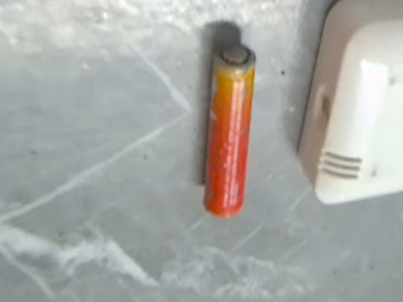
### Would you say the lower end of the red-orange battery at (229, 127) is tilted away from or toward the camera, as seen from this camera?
Away.

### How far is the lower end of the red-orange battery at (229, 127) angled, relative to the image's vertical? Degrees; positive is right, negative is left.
-4

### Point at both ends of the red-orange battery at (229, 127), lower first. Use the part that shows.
(223, 217) and (235, 44)

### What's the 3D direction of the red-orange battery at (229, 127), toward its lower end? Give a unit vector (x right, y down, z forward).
[-0.03, 0.77, 0.64]

